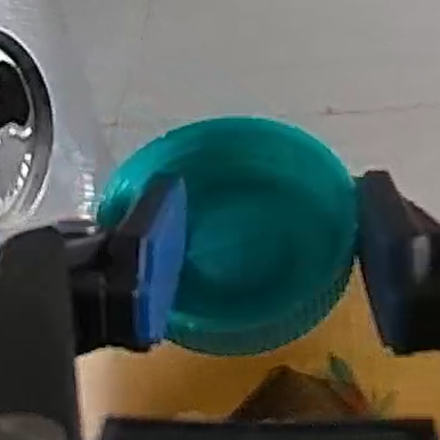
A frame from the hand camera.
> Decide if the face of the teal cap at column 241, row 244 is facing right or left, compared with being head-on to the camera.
Left.
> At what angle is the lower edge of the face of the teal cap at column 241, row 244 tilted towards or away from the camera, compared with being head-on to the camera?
6° towards.
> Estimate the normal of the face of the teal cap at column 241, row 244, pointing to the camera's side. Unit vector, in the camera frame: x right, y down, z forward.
x=-0.32, y=-0.13, z=-0.94
